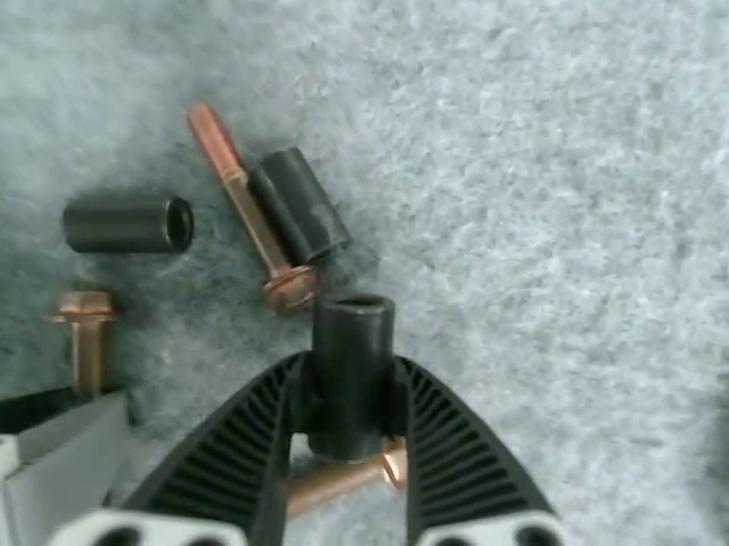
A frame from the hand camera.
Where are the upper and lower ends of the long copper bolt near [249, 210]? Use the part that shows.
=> [194, 105] and [299, 306]
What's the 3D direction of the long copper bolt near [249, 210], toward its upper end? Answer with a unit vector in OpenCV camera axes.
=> [-0.47, -0.85, 0.24]
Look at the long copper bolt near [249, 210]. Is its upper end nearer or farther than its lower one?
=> farther
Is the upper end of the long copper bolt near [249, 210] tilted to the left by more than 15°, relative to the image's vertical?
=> yes
